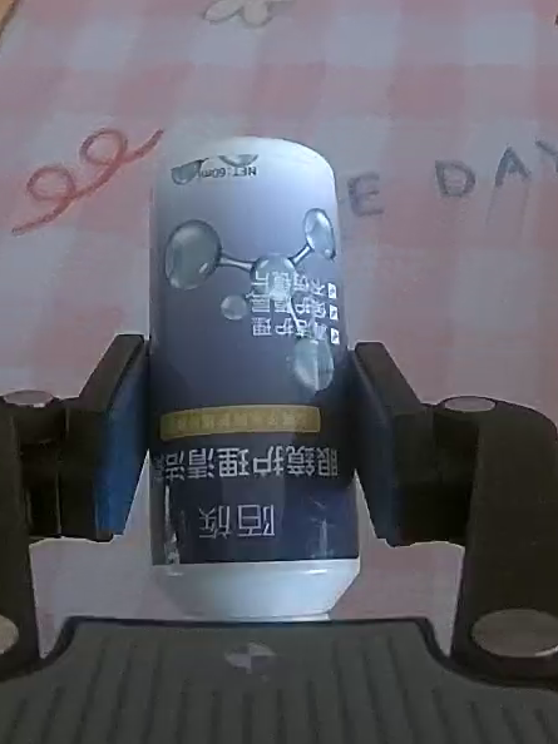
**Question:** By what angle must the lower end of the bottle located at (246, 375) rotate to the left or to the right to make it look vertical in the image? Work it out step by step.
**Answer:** Ends: lower (250, 616); upper (242, 132)
Result: turn it to the left by 1 deg

